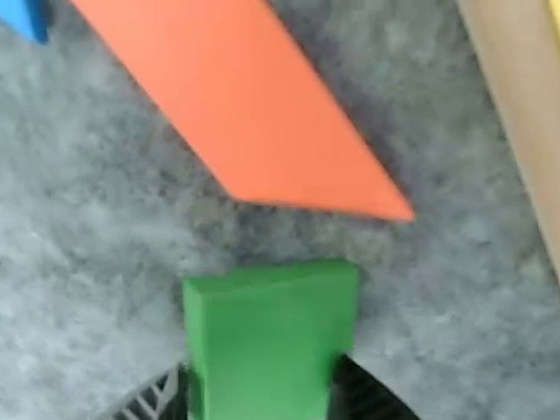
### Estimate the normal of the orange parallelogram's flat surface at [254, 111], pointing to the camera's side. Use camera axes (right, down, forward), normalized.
(0.02, 0.26, -0.97)

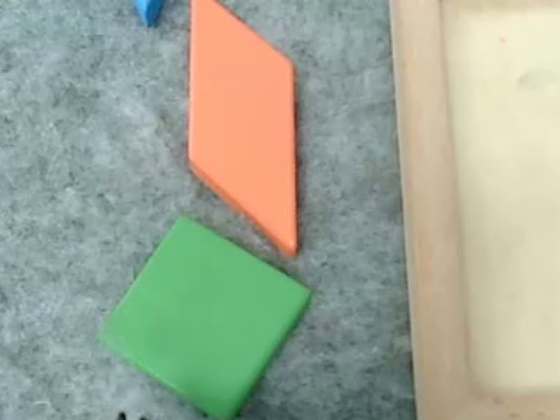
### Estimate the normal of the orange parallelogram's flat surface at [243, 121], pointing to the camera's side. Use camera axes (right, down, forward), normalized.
(0.00, -0.41, -0.91)

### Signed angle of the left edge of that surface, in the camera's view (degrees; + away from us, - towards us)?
4

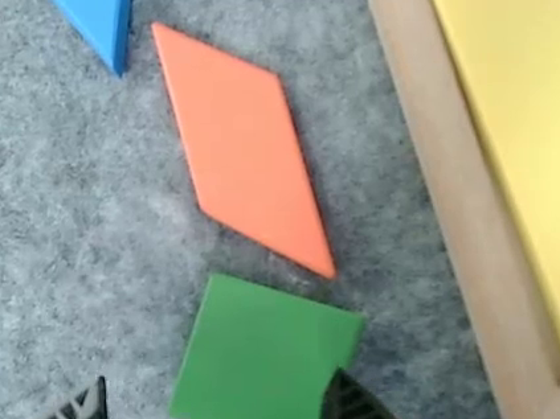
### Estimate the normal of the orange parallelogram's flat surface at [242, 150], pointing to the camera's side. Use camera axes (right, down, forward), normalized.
(-0.10, -0.19, -0.98)

